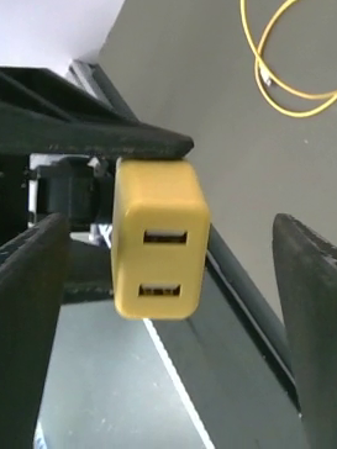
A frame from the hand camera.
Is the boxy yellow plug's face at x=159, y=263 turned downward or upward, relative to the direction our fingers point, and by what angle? Up by 32°.
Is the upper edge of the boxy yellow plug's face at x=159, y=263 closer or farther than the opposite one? Closer.
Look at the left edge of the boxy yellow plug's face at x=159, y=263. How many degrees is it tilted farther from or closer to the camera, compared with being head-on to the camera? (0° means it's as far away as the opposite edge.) Closer by 2°.
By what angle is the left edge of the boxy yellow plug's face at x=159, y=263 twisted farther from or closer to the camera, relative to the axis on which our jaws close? Closer by 4°.
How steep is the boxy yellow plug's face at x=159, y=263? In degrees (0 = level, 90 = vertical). 58°.
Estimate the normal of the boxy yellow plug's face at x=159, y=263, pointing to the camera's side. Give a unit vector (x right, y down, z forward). [0.05, 0.43, -0.90]
